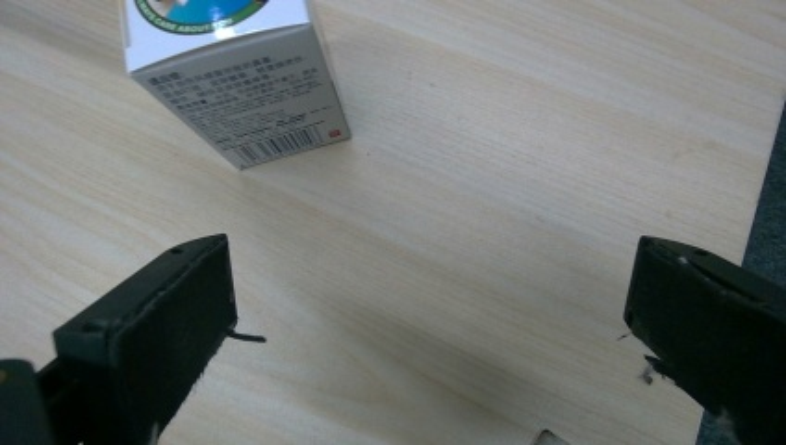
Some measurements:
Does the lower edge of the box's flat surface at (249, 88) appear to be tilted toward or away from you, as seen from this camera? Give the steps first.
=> Normal (right, down, forward): [0.27, 0.93, -0.23]
Result: away from me
